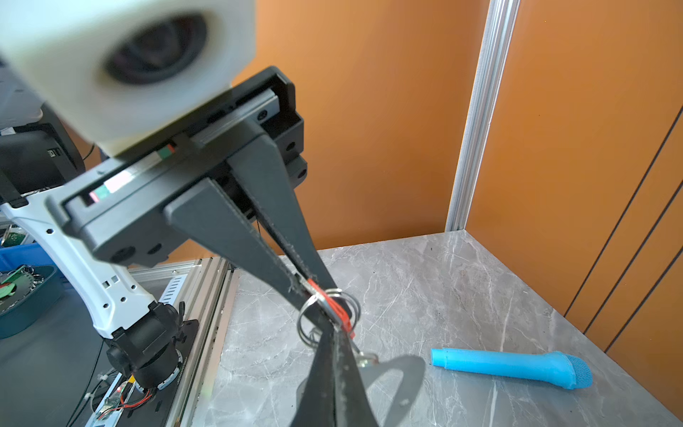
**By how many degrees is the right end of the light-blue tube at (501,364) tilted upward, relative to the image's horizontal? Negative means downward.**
-6

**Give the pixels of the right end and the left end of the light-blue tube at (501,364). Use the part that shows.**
(591,374) and (432,357)

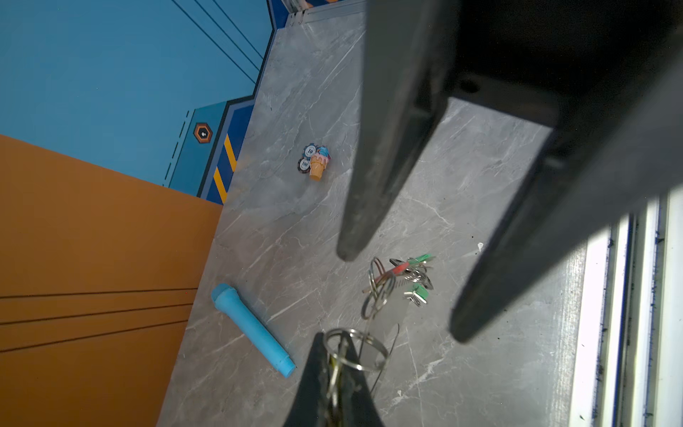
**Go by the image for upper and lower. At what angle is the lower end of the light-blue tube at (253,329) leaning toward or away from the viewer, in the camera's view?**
23° toward the viewer

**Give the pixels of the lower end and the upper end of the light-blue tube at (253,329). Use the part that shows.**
(291,372) and (216,287)

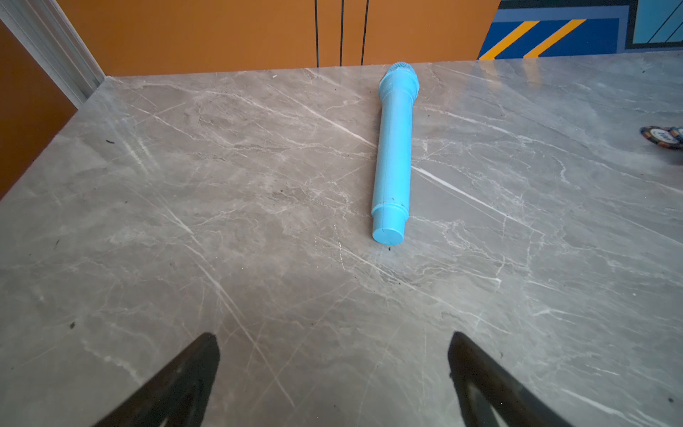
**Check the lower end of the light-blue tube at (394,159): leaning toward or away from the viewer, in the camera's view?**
toward the viewer

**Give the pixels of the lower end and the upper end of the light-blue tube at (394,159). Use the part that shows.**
(387,244) and (401,62)

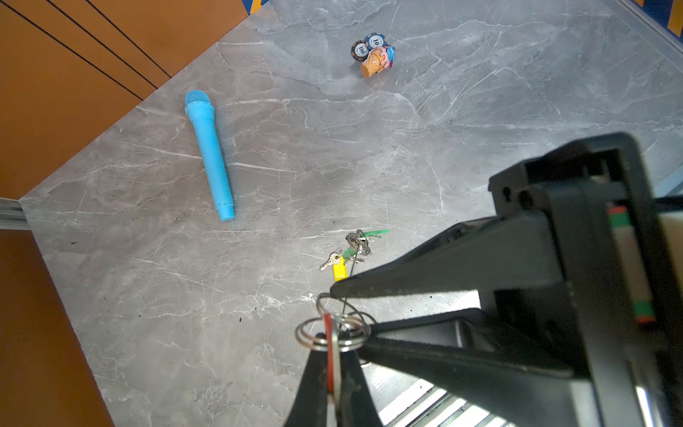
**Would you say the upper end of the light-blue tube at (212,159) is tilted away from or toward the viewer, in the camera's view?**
away from the viewer

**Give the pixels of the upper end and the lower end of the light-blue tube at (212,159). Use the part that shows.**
(195,90) and (227,220)

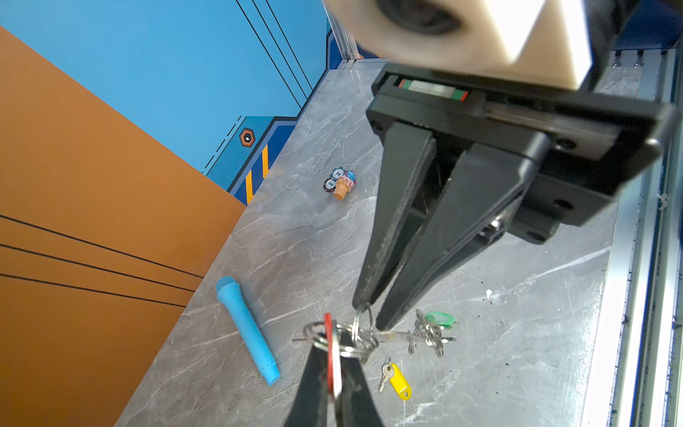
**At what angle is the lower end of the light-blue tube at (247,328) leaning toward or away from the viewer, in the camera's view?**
26° toward the viewer

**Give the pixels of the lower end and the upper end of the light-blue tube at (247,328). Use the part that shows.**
(276,382) and (221,278)

